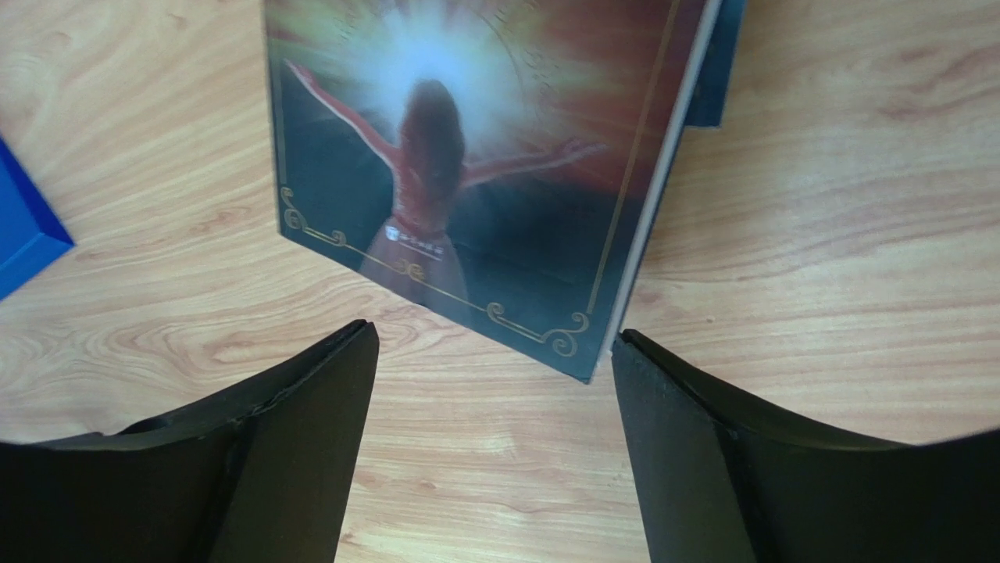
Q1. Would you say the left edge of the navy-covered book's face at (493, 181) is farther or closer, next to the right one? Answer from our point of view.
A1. farther

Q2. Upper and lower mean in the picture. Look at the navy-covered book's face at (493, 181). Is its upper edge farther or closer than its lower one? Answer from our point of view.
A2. closer

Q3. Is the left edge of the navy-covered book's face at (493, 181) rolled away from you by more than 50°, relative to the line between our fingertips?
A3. no

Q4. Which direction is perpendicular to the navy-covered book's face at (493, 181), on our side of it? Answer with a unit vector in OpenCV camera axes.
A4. [-0.46, 0.42, -0.79]

